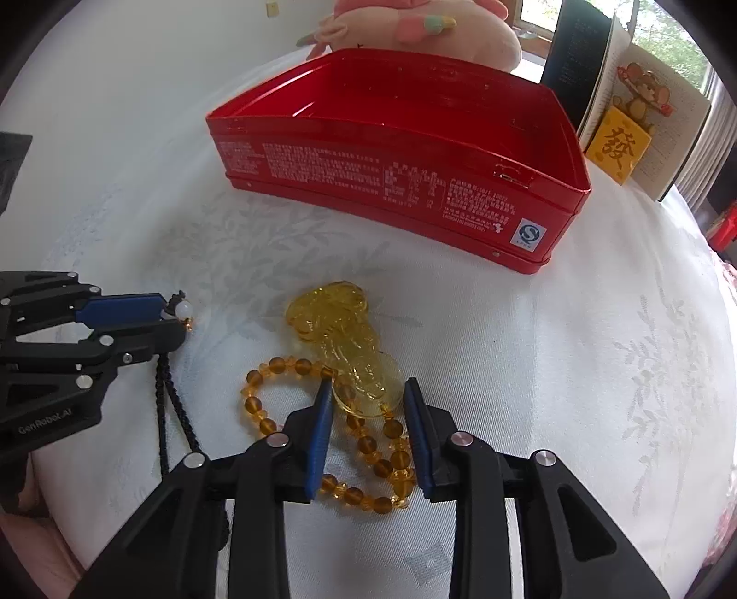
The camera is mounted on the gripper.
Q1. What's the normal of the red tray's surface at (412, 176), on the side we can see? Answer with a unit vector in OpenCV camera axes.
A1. [-0.40, 0.79, -0.46]

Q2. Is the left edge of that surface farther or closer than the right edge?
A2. farther

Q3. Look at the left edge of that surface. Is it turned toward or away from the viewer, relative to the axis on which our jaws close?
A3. away

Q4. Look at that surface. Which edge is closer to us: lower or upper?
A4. upper

